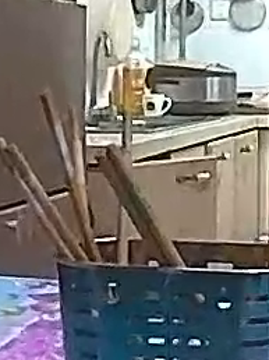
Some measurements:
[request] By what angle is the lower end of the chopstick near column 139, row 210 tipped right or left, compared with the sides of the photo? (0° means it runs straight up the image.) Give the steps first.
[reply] Ends: lower column 177, row 270; upper column 102, row 150
Result: 32° right
